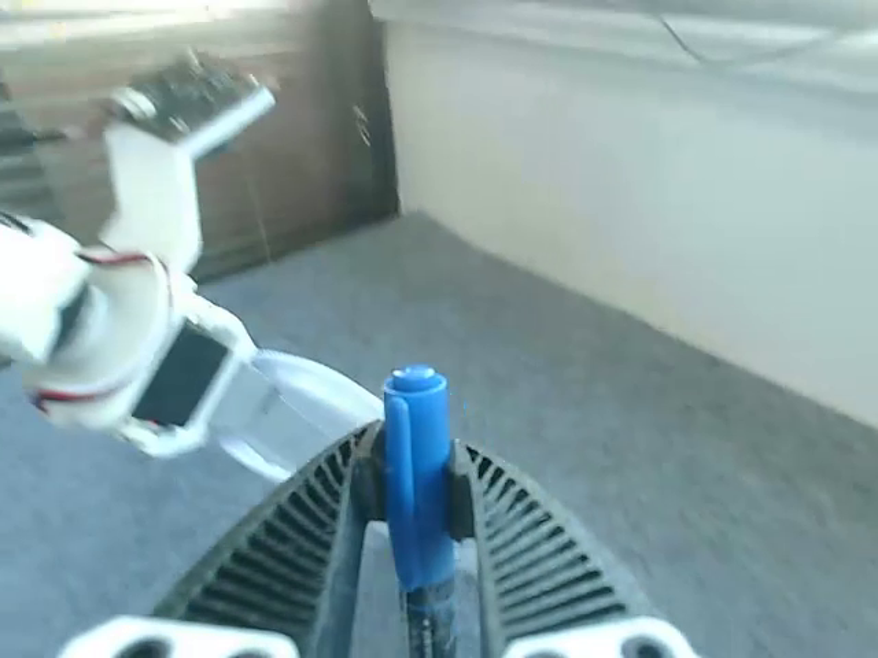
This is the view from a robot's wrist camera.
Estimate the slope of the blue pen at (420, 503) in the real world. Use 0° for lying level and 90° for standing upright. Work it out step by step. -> Ends: upper (408, 366); lower (434, 657)
Axis, lower to upper (right, down, forward): [-0.07, -0.97, -0.23]
Up: [-0.03, -0.83, -0.56]
Result: 69 degrees
